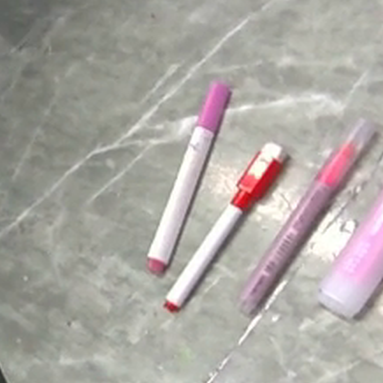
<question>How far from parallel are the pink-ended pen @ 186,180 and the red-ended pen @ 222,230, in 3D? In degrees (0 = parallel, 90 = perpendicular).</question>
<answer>17 degrees</answer>
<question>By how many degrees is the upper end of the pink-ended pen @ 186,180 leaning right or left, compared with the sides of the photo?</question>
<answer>Right by 20 degrees</answer>
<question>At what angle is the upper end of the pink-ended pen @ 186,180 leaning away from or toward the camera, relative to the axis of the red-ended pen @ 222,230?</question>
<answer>Away by 11 degrees</answer>
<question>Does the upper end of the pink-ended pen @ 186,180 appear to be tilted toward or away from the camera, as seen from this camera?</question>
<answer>Away</answer>
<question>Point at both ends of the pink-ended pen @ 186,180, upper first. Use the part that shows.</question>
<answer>222,83 and 152,272</answer>
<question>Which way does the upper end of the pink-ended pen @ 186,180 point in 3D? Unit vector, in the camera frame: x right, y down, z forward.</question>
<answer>x=0.31, y=-0.92, z=0.23</answer>
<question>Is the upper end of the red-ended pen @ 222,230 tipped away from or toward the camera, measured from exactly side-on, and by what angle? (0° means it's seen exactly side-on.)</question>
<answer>Away by 2 degrees</answer>
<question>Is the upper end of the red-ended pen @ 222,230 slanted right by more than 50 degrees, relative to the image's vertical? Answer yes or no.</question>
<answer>No</answer>
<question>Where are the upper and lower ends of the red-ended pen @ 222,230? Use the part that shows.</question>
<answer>280,146 and 168,309</answer>
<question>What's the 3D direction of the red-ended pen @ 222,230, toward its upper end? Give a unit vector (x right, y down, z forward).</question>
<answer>x=0.53, y=-0.84, z=0.05</answer>
